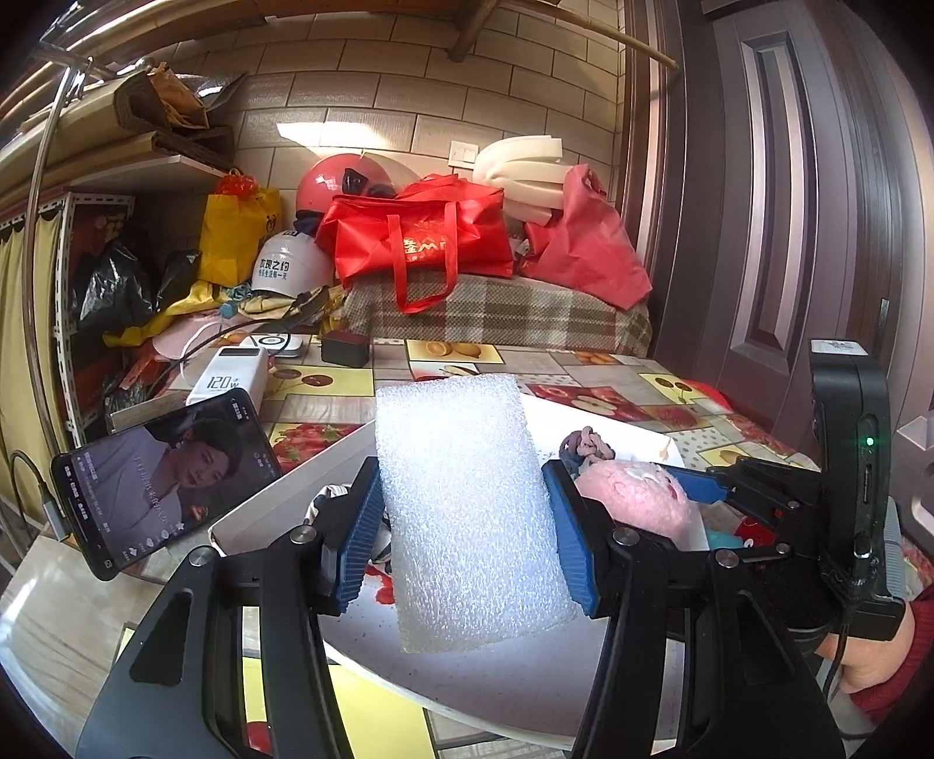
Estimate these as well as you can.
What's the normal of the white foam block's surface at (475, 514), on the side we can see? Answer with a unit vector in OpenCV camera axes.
(0.05, -0.51, -0.86)
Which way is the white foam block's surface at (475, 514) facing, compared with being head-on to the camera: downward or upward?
Upward.
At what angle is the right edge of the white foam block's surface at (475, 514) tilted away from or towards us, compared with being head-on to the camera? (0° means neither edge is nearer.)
4° away from us.
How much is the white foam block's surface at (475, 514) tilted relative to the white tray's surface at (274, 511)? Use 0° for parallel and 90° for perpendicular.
71°.
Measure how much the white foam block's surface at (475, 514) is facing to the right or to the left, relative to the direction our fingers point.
2° to the right.
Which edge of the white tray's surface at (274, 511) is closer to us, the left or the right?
The left edge.
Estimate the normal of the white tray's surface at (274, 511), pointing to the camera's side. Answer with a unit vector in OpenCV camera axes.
(0.95, -0.01, -0.32)
